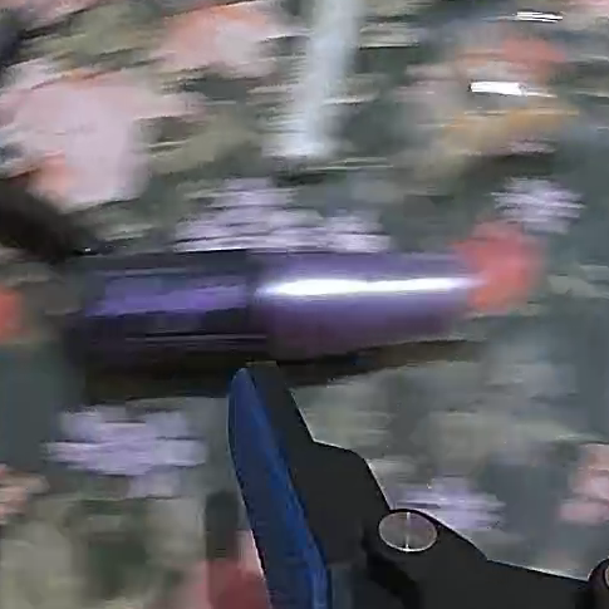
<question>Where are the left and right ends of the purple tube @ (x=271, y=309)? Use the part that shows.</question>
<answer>(x=65, y=320) and (x=475, y=291)</answer>
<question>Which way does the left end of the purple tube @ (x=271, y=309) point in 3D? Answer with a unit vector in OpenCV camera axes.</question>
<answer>x=-0.99, y=0.07, z=-0.11</answer>
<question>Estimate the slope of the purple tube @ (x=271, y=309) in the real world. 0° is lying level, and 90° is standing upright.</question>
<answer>7 degrees</answer>
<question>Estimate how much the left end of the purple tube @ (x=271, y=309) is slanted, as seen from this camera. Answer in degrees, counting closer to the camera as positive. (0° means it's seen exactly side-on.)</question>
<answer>4</answer>
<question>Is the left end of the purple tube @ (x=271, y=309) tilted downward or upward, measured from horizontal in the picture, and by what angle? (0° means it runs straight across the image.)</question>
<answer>Down by 4 degrees</answer>
